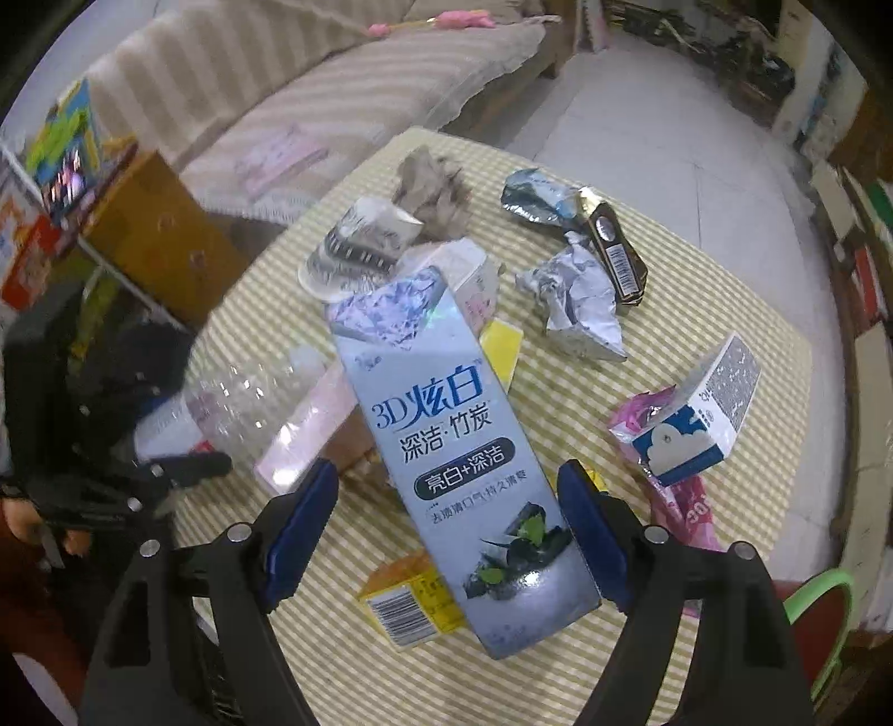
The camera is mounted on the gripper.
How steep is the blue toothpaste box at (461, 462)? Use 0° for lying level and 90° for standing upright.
12°
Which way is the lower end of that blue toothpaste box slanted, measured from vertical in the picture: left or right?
right
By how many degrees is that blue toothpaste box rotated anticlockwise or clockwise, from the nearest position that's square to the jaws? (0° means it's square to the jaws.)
26° anticlockwise
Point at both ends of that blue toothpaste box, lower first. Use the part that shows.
(544, 638) and (381, 281)
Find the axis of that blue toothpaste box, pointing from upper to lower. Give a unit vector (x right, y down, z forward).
(0.41, 0.89, -0.18)
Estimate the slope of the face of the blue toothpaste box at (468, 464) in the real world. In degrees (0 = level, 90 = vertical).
13°
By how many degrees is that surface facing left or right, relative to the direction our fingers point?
4° right
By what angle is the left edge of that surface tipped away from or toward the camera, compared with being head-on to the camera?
8° toward the camera
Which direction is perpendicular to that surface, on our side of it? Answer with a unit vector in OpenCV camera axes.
(0.07, -0.22, -0.97)
